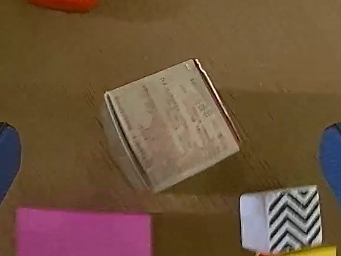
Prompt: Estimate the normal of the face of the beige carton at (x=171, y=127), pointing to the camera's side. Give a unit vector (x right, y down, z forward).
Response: (0.20, -0.20, -0.96)

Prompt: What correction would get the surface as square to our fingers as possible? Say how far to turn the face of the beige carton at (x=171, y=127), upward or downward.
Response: turn it downward by 44°

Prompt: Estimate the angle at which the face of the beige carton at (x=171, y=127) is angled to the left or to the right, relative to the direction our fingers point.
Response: to the right by 15°

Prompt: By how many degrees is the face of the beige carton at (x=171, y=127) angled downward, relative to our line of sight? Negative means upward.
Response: -12

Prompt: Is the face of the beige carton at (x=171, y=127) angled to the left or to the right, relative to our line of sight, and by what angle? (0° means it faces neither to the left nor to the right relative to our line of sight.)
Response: to the right by 12°

